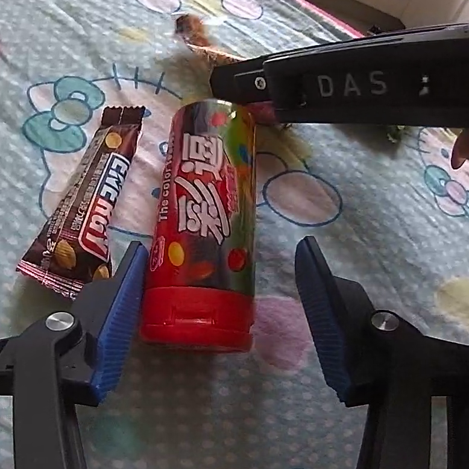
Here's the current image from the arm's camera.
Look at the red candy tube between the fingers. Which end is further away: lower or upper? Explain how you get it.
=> Ends: upper column 210, row 99; lower column 195, row 348
Axis, lower to upper (right, down, forward): [0.02, -0.92, 0.38]
Result: Upper
